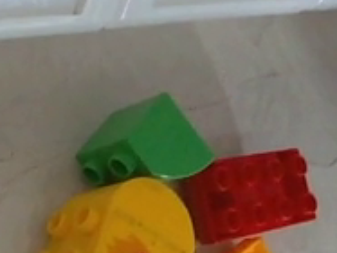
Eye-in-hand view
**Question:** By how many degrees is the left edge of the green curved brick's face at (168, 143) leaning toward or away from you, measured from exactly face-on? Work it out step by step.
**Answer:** Normal (right, down, forward): (0.65, -0.24, -0.72)
Result: 42° toward.

